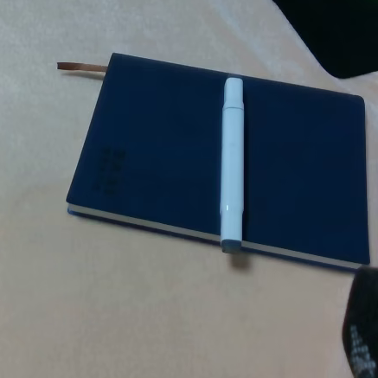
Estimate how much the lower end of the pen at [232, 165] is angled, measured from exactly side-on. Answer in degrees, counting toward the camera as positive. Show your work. Ends: lower [230, 252]; upper [234, 78]
Axis, upper to lower (right, down, forward): (-0.06, 0.85, -0.52)
Result: 35
